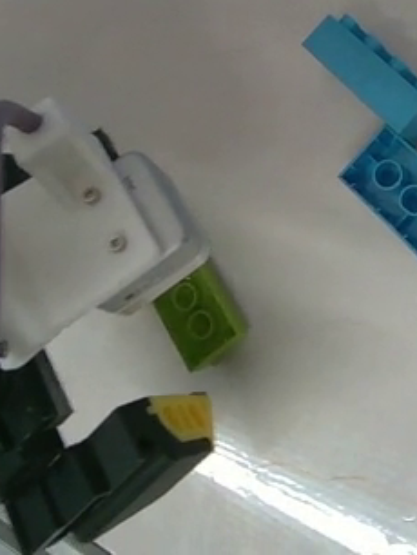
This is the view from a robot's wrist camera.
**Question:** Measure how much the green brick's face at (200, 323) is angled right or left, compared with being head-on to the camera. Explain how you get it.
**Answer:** Normal (right, down, forward): (-0.38, -0.08, -0.92)
Result: 23° left

